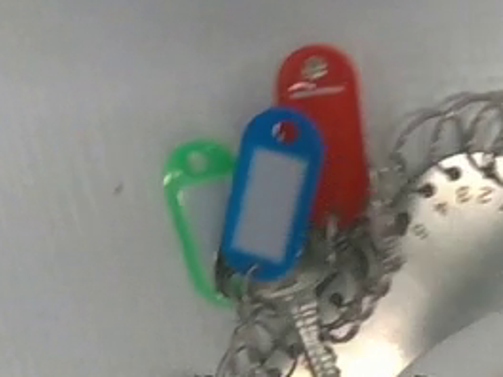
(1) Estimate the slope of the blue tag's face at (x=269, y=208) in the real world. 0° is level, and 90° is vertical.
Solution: 7 degrees
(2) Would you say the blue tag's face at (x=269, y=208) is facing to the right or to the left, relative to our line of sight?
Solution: left
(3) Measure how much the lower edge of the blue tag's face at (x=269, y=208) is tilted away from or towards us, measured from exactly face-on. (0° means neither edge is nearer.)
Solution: 16 degrees away
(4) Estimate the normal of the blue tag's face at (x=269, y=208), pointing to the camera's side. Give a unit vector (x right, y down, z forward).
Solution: [-0.22, 0.24, -0.95]
